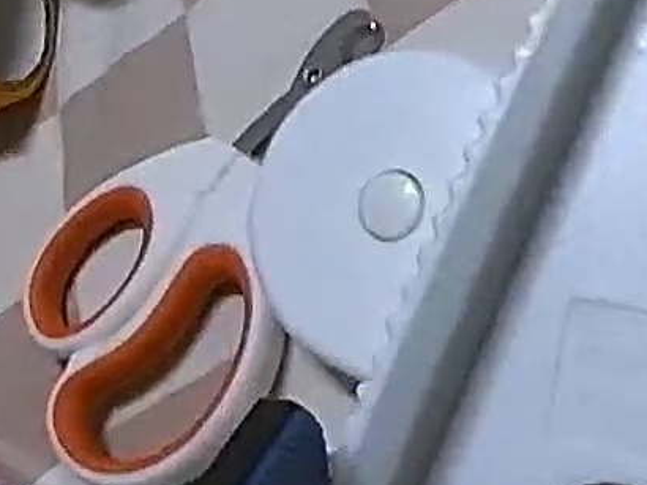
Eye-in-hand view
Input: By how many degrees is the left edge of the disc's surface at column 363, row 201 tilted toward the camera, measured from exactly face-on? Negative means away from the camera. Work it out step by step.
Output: Normal (right, down, forward): [-0.52, -0.29, -0.80]
Result: -31
